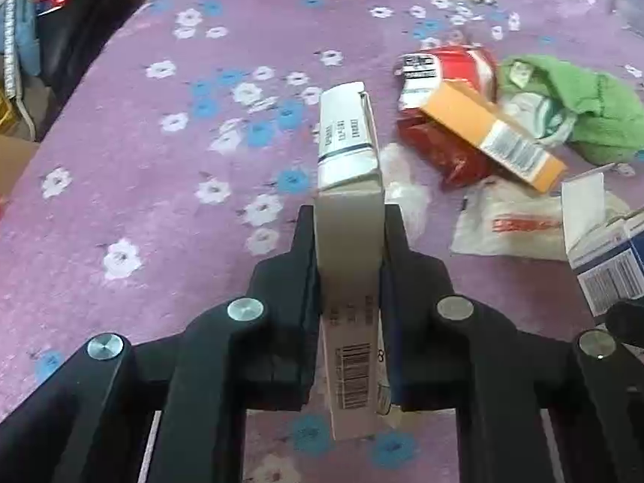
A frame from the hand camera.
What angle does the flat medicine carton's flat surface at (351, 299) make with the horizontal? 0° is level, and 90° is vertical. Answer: 71°
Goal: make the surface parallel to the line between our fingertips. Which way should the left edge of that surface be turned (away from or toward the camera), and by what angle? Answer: turn it 2° away from the camera
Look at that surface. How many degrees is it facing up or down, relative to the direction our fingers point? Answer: 8° down
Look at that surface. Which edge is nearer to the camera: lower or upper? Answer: upper
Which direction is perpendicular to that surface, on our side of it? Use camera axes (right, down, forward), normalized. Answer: x=-0.02, y=0.65, z=-0.76
